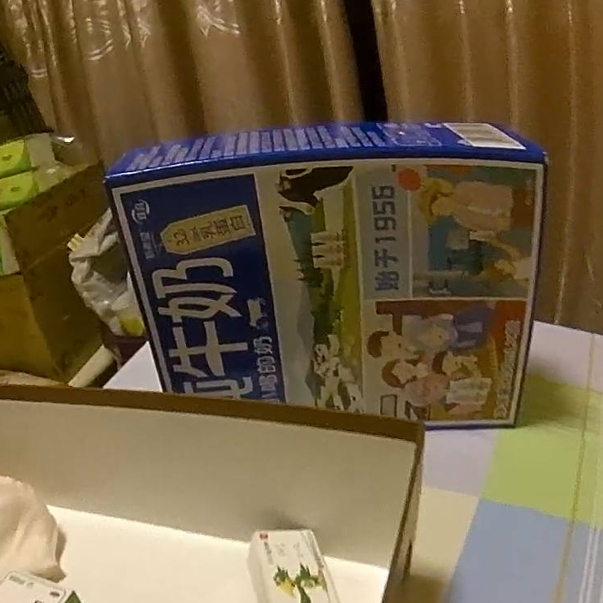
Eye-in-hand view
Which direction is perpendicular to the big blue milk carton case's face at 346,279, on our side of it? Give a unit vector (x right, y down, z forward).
(0.03, 0.45, -0.89)
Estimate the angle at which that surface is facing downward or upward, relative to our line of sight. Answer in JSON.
{"direction": "down", "degrees": 25}
